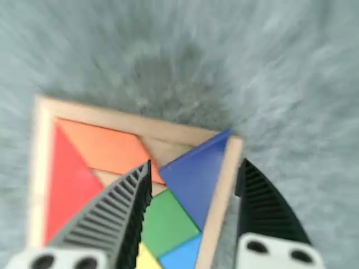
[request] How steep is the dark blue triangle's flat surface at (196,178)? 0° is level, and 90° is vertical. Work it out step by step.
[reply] Normal (right, down, forward): [-0.03, 0.26, -0.96]
Up: [-0.08, 0.26, -0.96]
Result: 3 deg.
